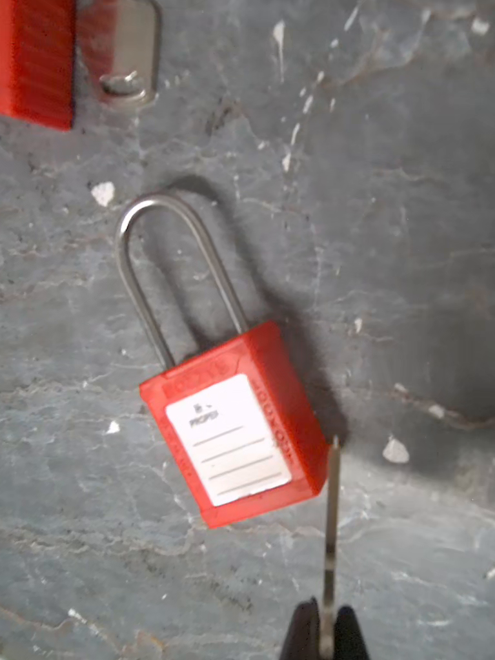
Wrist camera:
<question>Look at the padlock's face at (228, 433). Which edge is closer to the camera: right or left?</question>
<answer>The right edge.</answer>
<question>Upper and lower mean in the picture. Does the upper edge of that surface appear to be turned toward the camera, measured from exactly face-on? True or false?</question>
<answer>True.</answer>
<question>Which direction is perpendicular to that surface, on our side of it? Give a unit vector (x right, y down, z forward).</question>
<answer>[-0.39, 0.20, -0.90]</answer>
